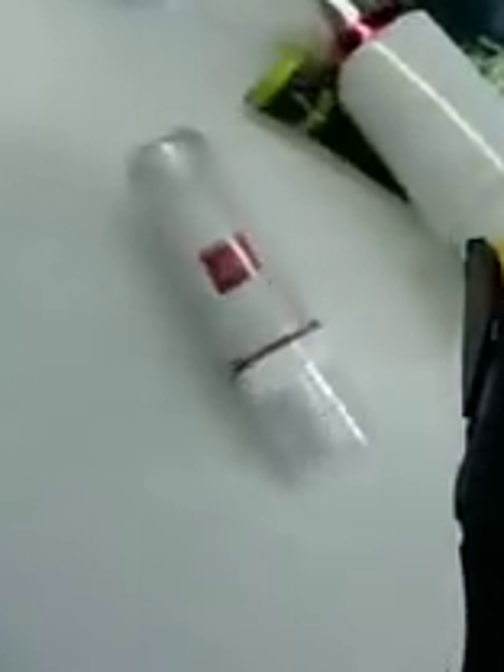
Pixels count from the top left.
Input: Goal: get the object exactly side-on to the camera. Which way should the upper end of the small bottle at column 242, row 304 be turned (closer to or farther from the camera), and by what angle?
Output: Turn it closer to the camera by 14 degrees.
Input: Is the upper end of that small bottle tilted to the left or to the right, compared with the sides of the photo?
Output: To the left.
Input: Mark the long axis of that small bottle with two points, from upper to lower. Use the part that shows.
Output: column 152, row 142 and column 331, row 461
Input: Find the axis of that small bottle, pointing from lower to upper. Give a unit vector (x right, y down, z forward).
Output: [-0.47, -0.86, 0.17]
